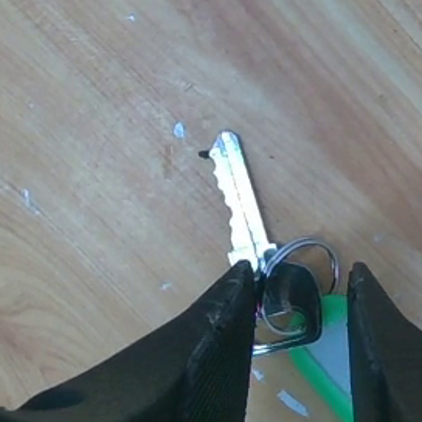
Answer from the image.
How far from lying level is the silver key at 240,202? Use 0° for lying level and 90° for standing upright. 2°.
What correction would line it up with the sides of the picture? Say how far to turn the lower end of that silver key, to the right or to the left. Turn it left by 15°.
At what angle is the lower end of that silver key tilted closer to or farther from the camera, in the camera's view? Closer by 1°.
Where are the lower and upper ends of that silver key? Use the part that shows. 259,273 and 221,131
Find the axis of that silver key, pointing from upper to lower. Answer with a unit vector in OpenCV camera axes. x=0.26, y=0.97, z=-0.01
